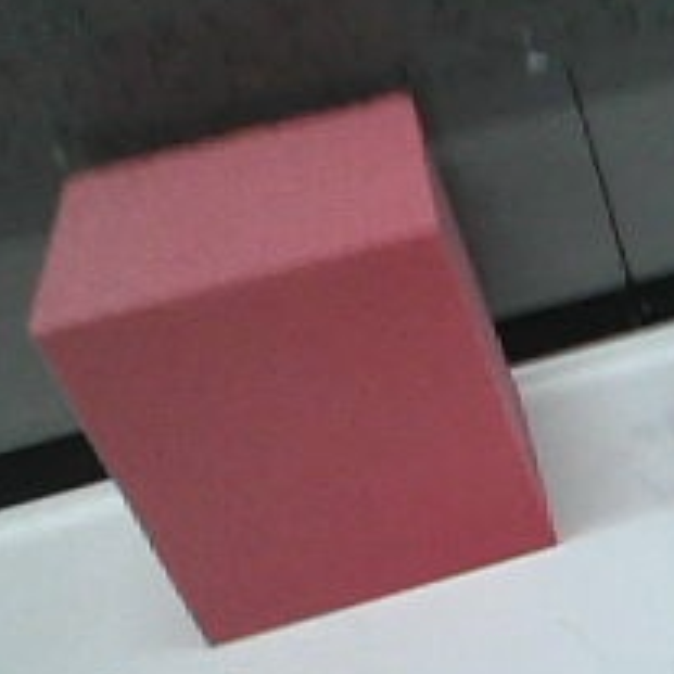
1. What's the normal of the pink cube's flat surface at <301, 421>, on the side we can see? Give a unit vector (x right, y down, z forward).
x=0.01, y=0.44, z=-0.90
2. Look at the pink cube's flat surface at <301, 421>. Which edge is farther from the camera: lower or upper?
Lower
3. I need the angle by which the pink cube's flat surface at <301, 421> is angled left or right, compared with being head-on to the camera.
0°
